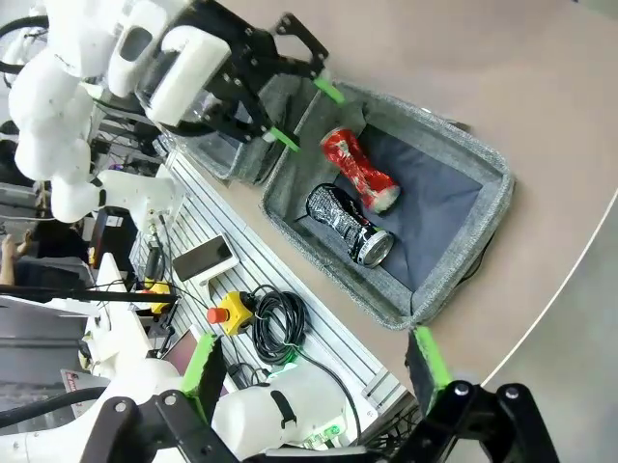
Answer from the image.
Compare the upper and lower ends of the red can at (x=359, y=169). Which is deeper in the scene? Upper
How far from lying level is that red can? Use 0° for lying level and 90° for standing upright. 4 degrees
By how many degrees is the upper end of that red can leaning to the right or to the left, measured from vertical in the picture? 38 degrees left
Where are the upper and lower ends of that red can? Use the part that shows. (x=329, y=132) and (x=389, y=208)
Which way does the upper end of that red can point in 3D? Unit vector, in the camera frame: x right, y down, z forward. (-0.49, -0.77, 0.40)
